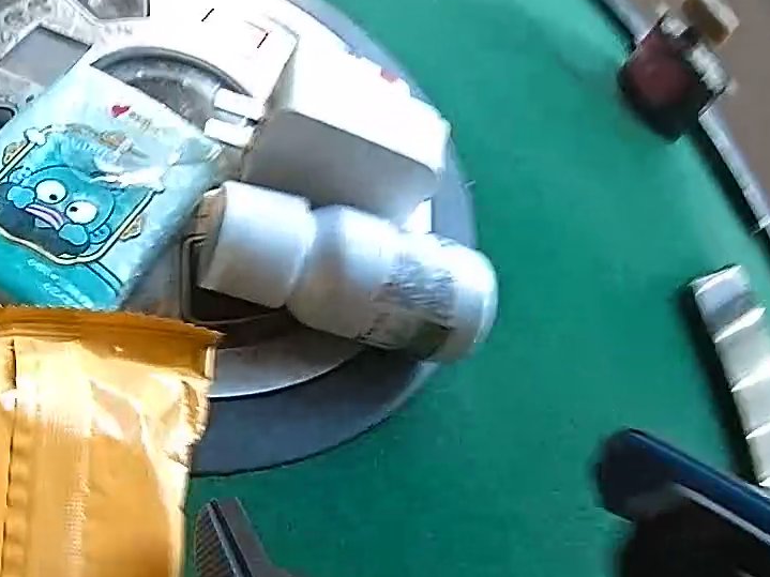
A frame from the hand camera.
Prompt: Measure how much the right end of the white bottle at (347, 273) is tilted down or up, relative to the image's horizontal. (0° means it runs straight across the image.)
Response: down by 17 degrees

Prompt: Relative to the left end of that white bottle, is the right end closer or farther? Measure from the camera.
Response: farther

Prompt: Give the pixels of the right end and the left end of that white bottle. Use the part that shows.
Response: (492, 322) and (198, 231)

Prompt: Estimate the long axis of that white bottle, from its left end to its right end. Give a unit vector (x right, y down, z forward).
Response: (0.90, 0.27, 0.35)

